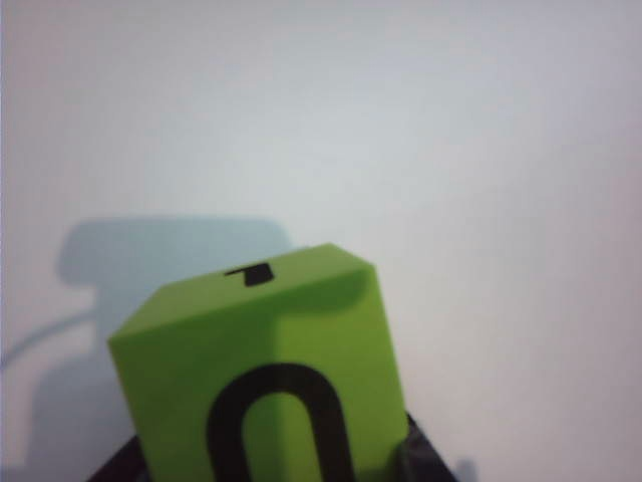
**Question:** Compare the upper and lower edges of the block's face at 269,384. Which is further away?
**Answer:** The lower edge

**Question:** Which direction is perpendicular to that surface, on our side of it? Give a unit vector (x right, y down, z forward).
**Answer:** (0.12, 0.10, -0.99)

